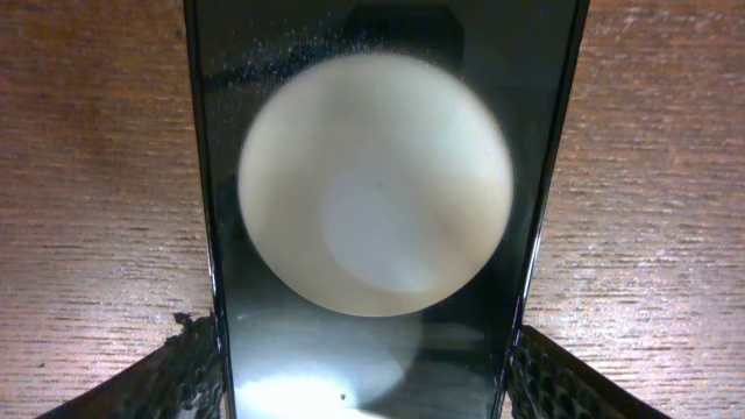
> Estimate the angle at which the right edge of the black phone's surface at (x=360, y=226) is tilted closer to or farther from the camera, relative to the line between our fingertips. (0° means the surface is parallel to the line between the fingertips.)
Closer by 2 deg
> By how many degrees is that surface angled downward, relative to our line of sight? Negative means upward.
23
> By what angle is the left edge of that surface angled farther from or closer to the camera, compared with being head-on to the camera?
Farther by 5 deg
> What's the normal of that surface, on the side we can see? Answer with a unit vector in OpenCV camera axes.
(-0.05, 0.35, -0.93)
